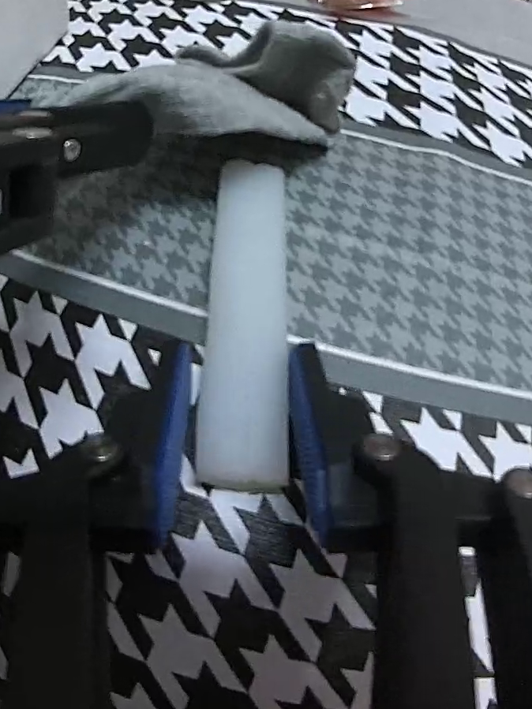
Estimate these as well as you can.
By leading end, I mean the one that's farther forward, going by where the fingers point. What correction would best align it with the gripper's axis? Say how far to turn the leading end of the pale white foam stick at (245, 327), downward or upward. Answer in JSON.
{"turn": "down", "degrees": 35}
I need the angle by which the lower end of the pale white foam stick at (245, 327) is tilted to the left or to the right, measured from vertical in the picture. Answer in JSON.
{"direction": "left", "degrees": 2}
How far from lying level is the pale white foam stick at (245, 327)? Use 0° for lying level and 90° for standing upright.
1°
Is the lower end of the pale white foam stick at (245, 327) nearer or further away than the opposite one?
nearer
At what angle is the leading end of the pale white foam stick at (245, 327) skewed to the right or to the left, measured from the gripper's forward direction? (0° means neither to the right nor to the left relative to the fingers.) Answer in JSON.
{"direction": "right", "degrees": 3}
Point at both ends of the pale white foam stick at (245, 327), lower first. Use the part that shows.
(238, 491) and (252, 161)
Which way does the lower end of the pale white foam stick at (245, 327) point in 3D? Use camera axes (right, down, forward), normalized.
(-0.01, 0.90, -0.44)
